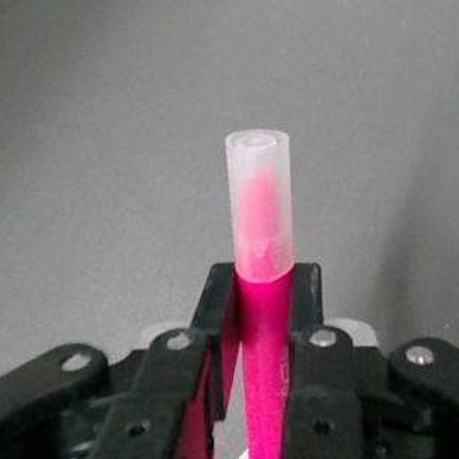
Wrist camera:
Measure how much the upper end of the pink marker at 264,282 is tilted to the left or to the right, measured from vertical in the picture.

To the left by 1 deg

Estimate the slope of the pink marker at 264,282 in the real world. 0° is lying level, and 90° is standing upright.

37 deg

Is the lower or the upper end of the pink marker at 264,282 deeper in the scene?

The lower end

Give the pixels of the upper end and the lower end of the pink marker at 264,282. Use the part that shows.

262,130 and 267,458

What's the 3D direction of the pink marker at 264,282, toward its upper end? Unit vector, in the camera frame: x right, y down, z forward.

[-0.04, -0.89, -0.45]

